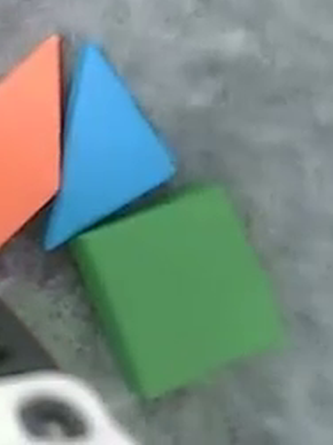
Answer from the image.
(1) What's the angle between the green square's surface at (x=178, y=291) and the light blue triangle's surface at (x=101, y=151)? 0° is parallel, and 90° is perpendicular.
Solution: 4 degrees
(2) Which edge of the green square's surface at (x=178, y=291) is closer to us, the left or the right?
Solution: left
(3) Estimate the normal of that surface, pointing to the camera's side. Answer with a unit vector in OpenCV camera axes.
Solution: (0.45, 0.04, -0.89)
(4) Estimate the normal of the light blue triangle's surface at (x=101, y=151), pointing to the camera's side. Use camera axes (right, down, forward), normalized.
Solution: (0.39, 0.05, -0.92)
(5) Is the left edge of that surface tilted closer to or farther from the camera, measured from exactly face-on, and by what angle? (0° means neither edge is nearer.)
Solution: 19 degrees closer
